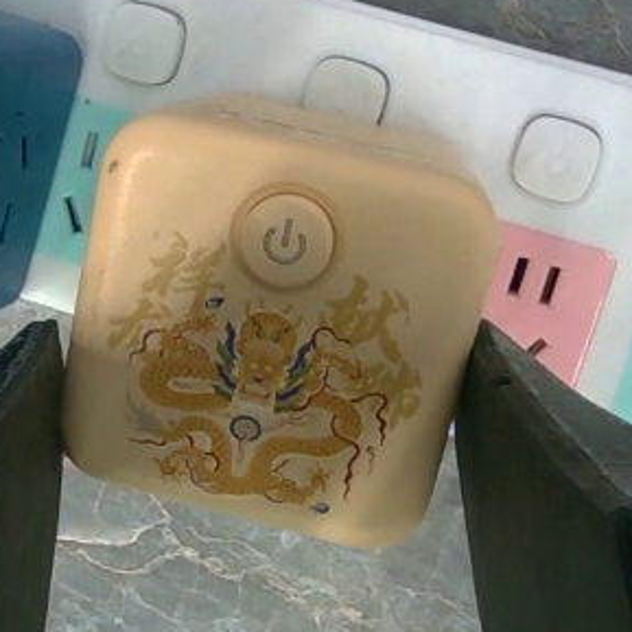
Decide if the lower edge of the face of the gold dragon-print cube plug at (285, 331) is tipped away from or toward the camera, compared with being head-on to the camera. Away from the camera
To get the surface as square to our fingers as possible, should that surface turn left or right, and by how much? Turn it right by 4°
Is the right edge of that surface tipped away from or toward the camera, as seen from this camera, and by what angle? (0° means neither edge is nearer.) Toward the camera by 3°
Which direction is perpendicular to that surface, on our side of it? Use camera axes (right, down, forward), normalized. [-0.01, 0.25, -0.97]
